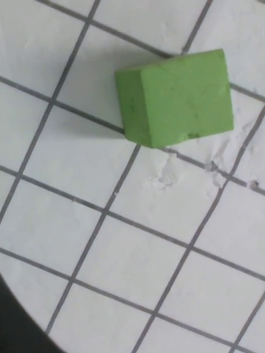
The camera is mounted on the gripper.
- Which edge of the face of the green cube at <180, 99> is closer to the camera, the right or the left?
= left
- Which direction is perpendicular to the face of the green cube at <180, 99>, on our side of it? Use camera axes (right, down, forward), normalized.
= (0.32, 0.18, -0.93)
